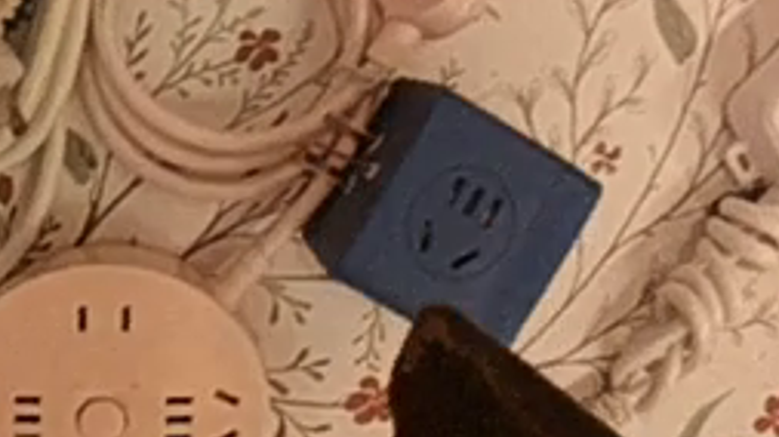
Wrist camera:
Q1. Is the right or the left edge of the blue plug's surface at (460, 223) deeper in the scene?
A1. The right edge.

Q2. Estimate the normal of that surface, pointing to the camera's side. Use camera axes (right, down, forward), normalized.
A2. [0.22, 0.19, -0.96]

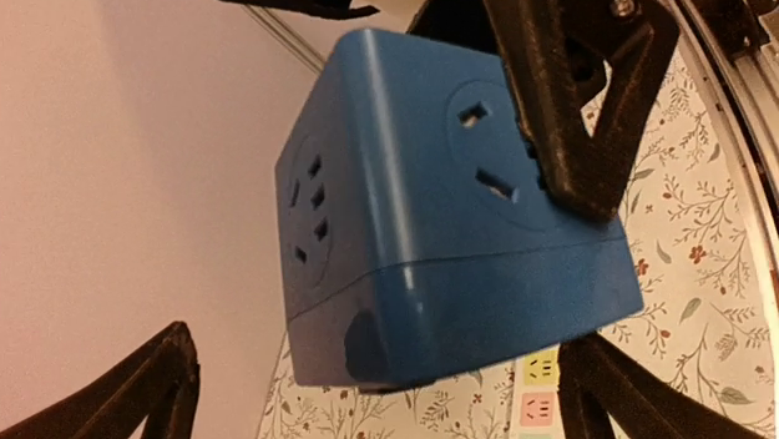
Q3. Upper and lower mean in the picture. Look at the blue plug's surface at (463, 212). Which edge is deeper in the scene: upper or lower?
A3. The upper edge.

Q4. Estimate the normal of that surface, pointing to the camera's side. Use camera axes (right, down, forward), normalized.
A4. [0.38, -0.27, -0.89]

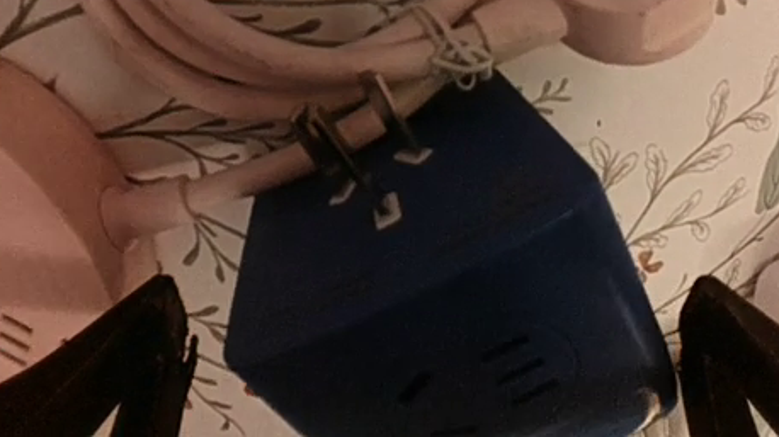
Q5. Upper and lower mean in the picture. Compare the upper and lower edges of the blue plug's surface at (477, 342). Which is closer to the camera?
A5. The upper edge.

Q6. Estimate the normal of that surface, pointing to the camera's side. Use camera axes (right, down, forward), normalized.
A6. [0.08, 0.50, -0.86]

